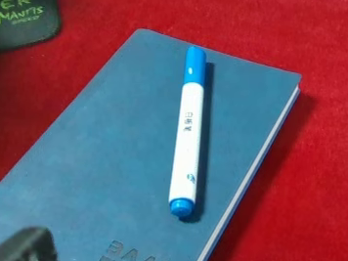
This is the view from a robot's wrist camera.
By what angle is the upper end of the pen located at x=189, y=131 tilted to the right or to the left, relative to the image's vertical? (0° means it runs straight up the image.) 6° right
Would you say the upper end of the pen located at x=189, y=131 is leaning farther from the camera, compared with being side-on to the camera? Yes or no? Yes
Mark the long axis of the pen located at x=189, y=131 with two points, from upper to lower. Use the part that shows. x=198, y=47 and x=180, y=216
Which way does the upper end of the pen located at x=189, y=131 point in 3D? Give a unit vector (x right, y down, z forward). x=0.10, y=-0.78, z=0.62
